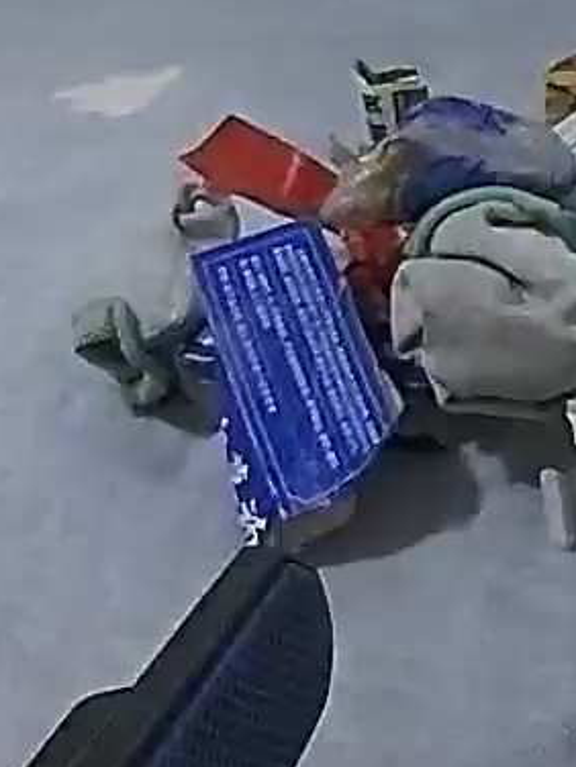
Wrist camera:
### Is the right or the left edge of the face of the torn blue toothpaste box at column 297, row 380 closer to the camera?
The right edge.

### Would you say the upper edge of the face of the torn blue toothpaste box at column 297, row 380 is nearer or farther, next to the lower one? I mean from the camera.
Farther.

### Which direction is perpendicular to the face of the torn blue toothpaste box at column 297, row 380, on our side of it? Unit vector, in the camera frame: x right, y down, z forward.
[-0.28, -0.42, -0.86]

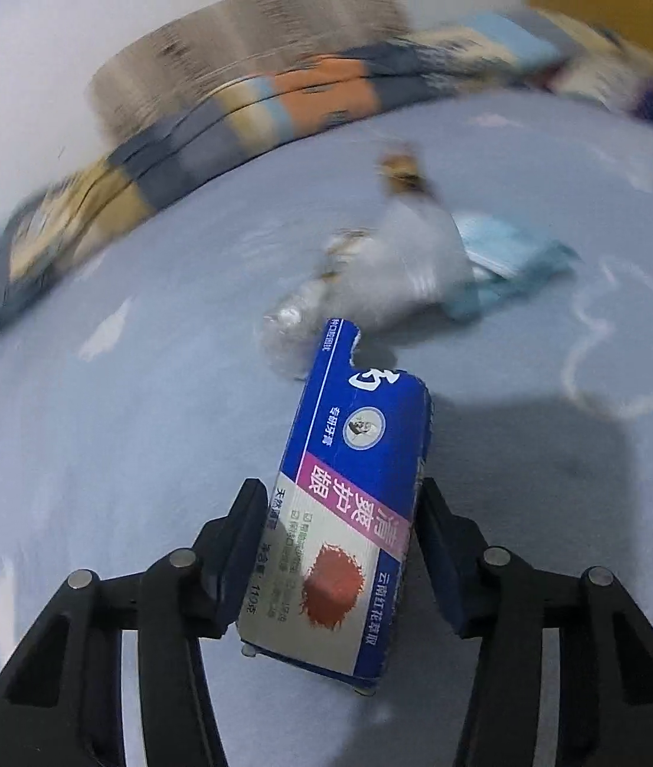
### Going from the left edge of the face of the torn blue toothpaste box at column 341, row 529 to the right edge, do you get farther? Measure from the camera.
No.

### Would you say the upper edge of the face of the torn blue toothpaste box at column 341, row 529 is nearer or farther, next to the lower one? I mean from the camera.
Farther.

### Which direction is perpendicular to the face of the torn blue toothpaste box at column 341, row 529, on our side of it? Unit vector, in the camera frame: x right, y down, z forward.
[-0.20, -0.56, -0.80]

